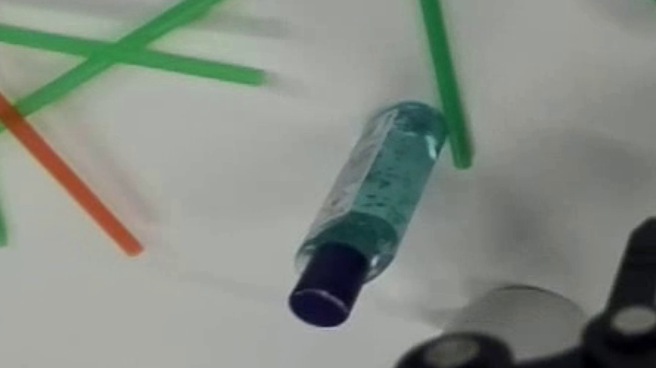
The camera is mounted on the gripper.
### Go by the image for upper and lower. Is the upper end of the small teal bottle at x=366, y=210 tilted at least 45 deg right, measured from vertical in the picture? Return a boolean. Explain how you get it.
Ends: upper x=422, y=103; lower x=308, y=323
Result: false

